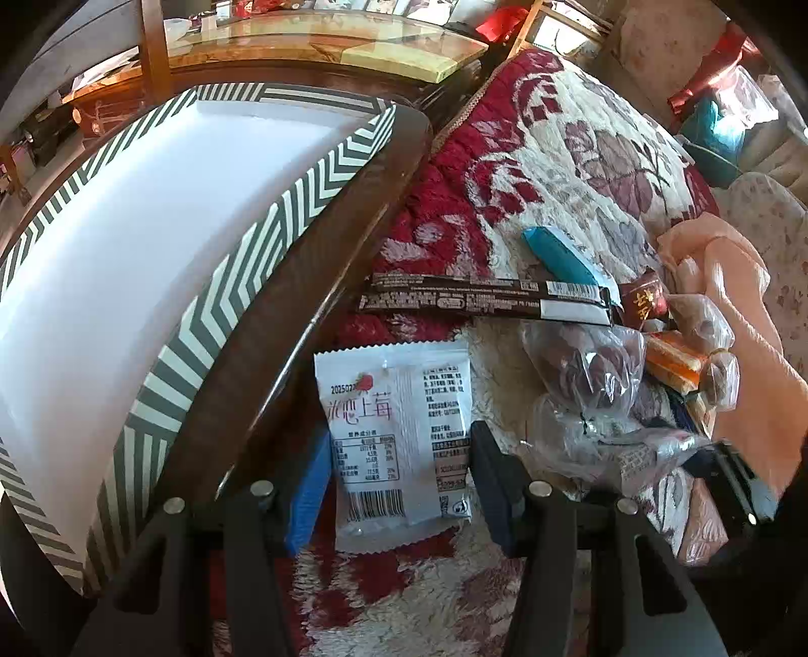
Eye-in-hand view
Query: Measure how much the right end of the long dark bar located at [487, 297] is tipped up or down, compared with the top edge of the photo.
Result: 3° down
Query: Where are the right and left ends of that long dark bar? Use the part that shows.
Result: [614, 308] and [359, 292]
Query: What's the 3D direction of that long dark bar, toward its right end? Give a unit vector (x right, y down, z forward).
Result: x=0.98, y=0.05, z=-0.20
